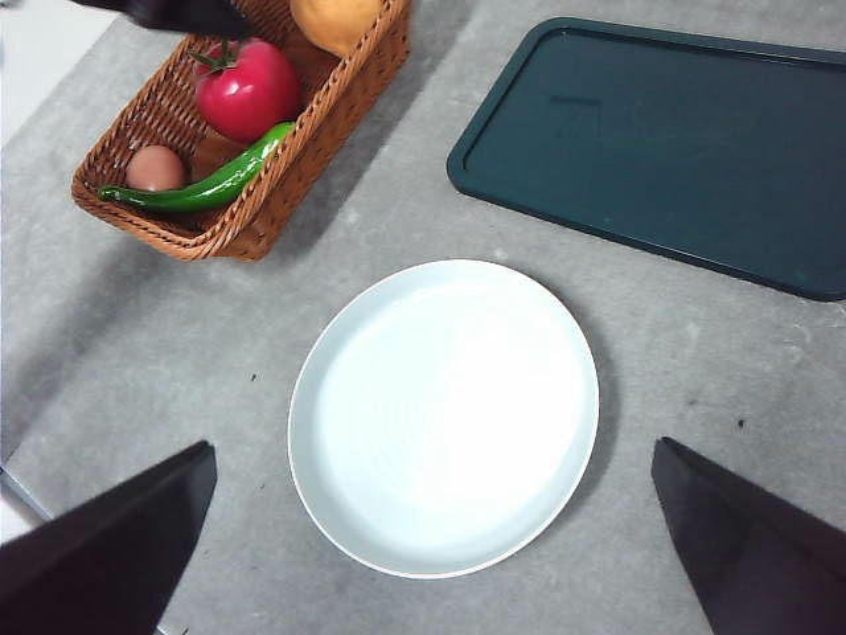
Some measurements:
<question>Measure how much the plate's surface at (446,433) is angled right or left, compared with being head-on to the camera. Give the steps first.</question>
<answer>Normal (right, down, forward): (-0.34, -0.43, -0.84)
Result: left by 18°</answer>
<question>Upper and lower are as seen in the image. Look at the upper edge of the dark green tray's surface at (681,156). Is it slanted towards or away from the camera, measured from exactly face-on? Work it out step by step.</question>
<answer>Normal (right, down, forward): (-0.34, -0.44, -0.83)
Result: away from the camera</answer>
